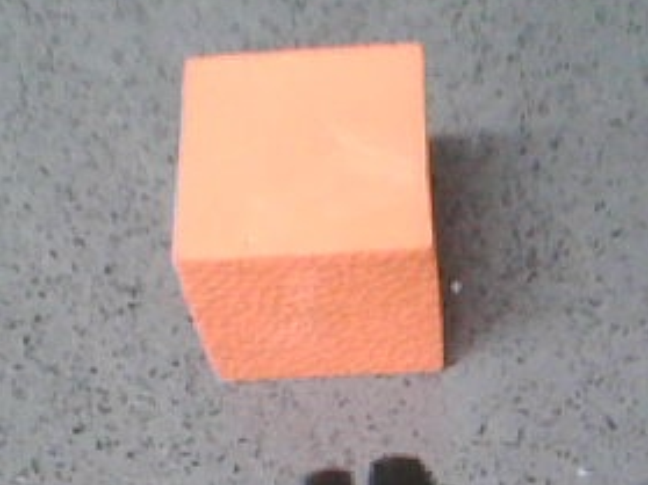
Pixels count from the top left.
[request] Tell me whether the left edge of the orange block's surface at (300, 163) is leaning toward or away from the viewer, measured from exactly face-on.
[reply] away from the viewer
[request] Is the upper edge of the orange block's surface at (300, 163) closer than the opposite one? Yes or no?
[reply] no
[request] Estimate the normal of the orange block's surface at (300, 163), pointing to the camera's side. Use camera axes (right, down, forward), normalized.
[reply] [-0.10, -0.57, -0.82]
